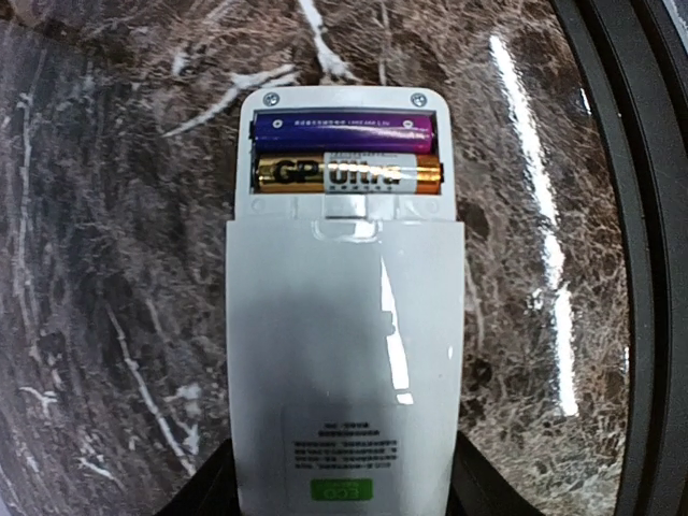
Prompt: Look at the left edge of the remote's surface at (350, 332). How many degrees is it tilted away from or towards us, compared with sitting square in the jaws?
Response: 1 degree away

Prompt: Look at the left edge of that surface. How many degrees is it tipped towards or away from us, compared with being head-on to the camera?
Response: 1 degree towards

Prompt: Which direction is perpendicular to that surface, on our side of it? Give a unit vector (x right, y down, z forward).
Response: [-0.01, -0.07, -1.00]

